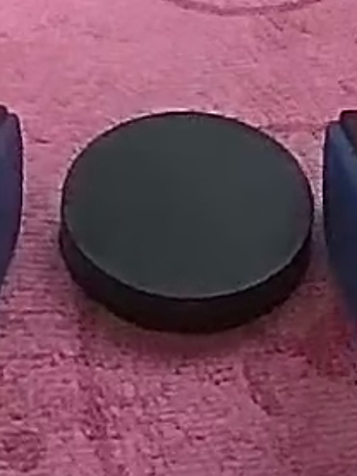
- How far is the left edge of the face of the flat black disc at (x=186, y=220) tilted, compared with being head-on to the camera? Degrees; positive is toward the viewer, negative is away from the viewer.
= 1
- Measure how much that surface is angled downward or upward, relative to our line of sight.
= up by 29 deg
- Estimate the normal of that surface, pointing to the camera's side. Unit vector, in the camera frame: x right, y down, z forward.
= (0.01, -0.47, -0.88)
